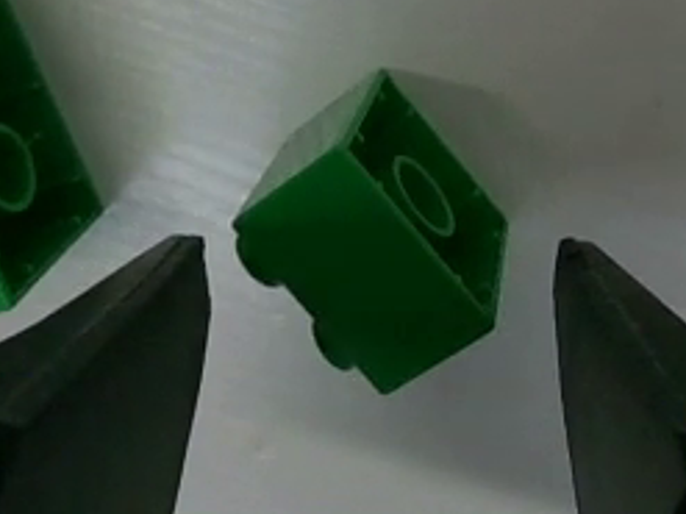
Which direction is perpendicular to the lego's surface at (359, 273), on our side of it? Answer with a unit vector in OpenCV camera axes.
x=-0.17, y=0.44, z=-0.88
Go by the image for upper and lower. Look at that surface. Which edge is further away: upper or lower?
The lower edge.
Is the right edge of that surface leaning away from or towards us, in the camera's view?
Towards us.
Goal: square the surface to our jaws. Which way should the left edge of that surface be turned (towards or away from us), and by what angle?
Turn it towards us by 6 degrees.
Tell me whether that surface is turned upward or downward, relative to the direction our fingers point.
Upward.
